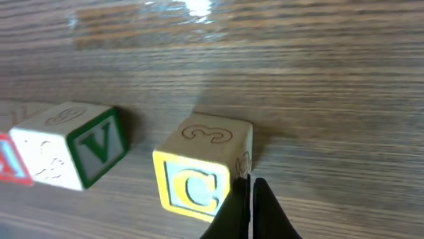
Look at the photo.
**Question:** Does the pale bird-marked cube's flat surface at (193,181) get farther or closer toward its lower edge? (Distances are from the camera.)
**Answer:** farther

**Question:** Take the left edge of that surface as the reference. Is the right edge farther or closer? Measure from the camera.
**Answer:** closer

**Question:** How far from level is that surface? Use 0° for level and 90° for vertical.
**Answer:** 3°

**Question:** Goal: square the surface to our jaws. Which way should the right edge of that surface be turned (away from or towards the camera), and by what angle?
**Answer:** turn it 16° away from the camera

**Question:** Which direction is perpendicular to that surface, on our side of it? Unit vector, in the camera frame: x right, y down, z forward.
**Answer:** (-0.41, 0.42, -0.81)

